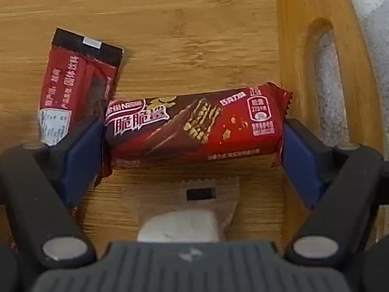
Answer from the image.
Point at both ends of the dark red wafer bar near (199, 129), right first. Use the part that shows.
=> (294, 115) and (104, 139)
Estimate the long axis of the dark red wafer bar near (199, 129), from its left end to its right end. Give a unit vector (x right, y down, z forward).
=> [0.99, -0.13, 0.03]
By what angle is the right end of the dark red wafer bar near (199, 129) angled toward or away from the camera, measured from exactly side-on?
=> 3 deg away.
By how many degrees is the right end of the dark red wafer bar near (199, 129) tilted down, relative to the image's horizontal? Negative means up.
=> -7
